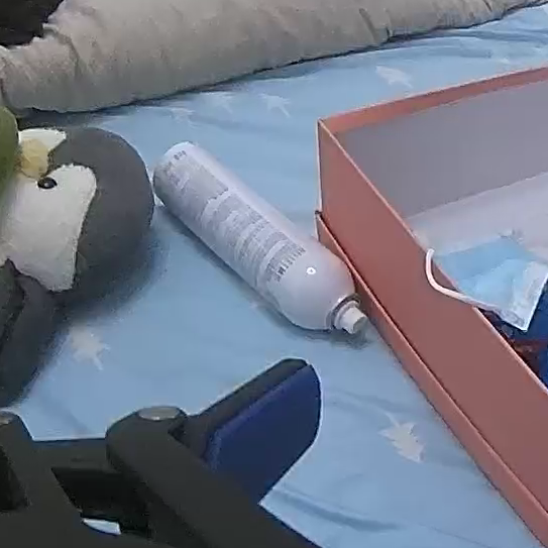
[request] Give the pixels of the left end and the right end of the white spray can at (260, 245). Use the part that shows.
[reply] (163, 157) and (361, 331)
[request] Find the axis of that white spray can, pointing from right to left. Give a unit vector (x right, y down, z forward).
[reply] (-0.64, -0.55, 0.54)
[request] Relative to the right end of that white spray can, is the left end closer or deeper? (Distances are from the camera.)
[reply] Deeper
